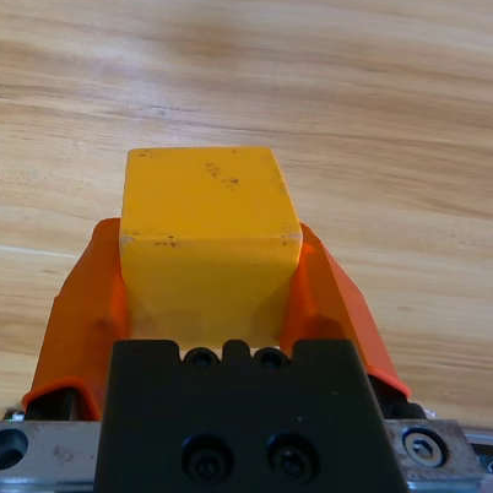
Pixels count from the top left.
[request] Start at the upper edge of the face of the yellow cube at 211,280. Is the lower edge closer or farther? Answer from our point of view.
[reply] Farther.
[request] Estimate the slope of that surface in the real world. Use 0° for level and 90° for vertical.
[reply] 6 degrees.
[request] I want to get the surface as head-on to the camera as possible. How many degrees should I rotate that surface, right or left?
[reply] Turn it 6 degrees left.
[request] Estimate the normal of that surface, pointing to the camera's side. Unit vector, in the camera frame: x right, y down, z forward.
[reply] x=0.14, y=0.60, z=-0.79
